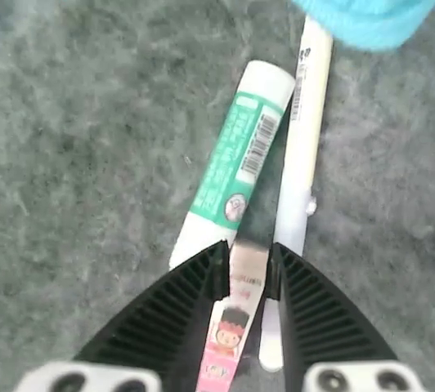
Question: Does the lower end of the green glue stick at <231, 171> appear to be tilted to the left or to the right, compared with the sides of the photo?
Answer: left

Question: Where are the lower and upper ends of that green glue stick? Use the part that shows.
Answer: <186, 275> and <276, 66>

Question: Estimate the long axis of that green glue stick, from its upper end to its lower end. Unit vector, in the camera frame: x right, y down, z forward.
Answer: [-0.39, 0.92, 0.02]

